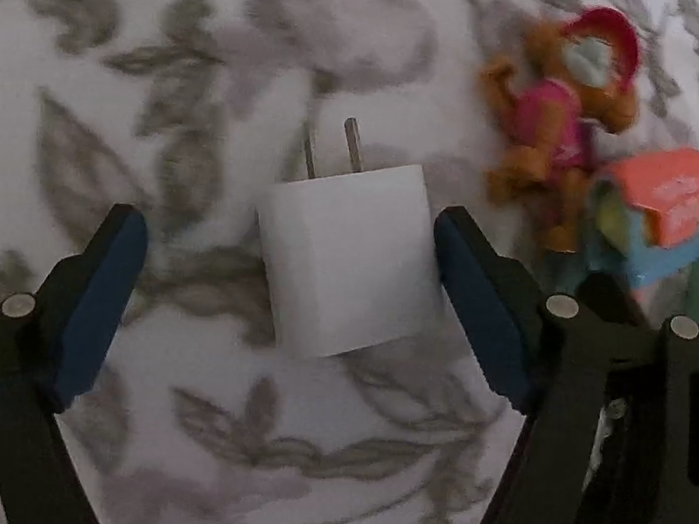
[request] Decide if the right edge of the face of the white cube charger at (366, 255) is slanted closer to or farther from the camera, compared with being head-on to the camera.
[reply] Farther from the camera
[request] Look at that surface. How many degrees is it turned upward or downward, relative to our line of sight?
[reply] Downward by 2 deg
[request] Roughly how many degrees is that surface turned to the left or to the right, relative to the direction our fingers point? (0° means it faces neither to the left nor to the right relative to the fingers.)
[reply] To the right by 10 deg
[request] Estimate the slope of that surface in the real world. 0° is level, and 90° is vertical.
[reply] 1 deg
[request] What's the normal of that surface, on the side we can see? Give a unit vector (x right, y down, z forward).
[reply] (0.29, 0.05, -0.96)
